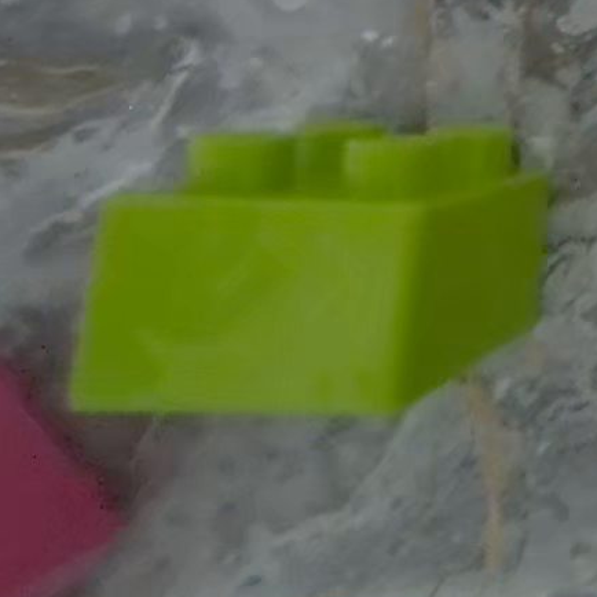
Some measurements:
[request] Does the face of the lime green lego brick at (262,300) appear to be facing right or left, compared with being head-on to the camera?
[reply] Left.
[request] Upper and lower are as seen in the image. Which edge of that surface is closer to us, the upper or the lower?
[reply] Upper.
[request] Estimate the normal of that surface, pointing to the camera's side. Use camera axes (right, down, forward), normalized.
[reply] (-0.56, 0.17, -0.81)
